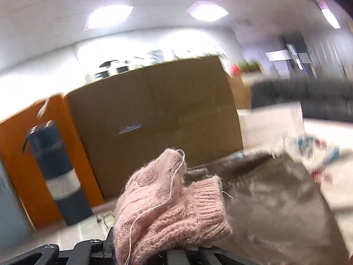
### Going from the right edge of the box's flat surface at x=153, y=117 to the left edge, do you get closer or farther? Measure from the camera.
Closer.

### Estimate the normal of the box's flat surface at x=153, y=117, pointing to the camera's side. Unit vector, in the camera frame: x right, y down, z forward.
x=0.35, y=0.04, z=-0.94

